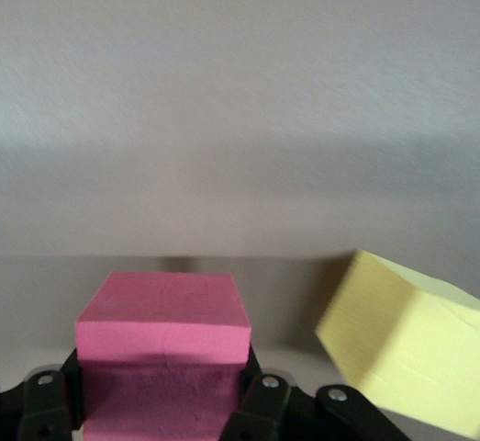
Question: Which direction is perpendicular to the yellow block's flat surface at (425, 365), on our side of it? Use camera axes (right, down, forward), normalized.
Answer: [0.11, 0.23, -0.97]

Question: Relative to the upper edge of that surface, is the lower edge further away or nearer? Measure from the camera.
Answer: Further away

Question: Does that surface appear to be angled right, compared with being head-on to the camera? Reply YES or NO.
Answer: YES

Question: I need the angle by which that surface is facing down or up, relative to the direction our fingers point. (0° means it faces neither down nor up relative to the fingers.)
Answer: Down by 9 degrees

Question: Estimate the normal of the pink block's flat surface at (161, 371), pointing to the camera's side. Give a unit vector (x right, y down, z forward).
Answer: [0.14, 0.16, -0.98]

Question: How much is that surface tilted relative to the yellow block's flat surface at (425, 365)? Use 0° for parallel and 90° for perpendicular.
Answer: 5 degrees

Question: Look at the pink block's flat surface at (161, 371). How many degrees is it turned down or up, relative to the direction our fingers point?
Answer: Down by 5 degrees

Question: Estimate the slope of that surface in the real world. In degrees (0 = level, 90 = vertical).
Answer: 4 degrees

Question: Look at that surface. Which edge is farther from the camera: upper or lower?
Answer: Lower

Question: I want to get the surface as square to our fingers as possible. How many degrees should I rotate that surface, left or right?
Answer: 0 degrees

